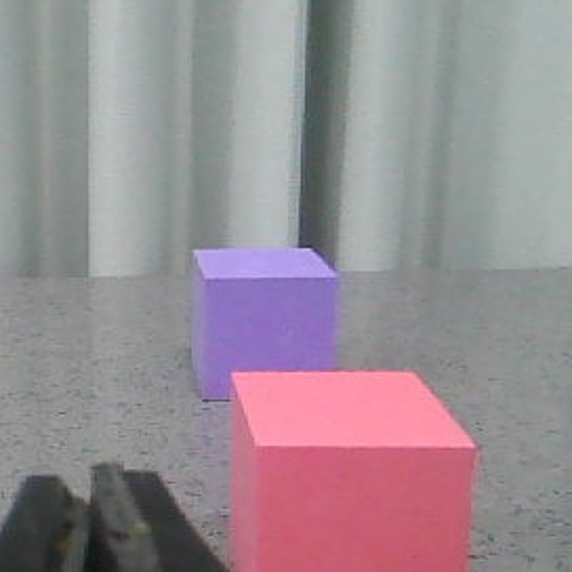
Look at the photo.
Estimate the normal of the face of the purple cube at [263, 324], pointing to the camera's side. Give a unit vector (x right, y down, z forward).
x=0.19, y=0.28, z=-0.94
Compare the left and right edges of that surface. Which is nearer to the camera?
left
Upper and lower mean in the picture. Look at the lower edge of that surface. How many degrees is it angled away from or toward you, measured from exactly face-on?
18 degrees away
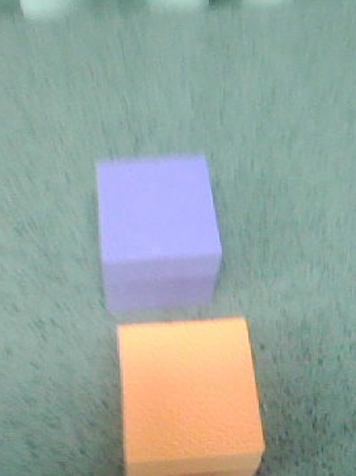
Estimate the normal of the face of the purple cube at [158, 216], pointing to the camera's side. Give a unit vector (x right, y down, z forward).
x=0.04, y=-0.49, z=-0.87
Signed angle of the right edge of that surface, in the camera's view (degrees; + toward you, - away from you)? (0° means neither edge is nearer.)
-1
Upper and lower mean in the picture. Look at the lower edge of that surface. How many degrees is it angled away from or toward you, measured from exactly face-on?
31 degrees toward
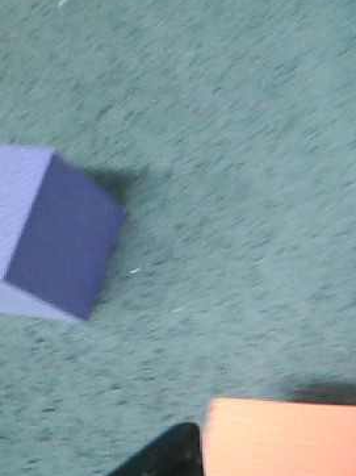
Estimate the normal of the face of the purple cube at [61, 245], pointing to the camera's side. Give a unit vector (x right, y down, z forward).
x=0.89, y=0.11, z=-0.44
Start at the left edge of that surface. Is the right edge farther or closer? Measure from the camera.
farther
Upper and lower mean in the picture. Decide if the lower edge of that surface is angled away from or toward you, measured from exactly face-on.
away
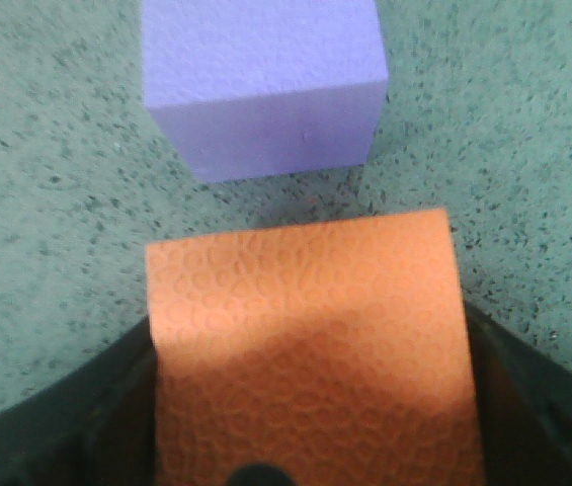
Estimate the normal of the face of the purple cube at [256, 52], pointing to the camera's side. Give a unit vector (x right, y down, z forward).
x=-0.07, y=-0.23, z=-0.97
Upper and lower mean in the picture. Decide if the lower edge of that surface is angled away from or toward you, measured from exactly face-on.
toward
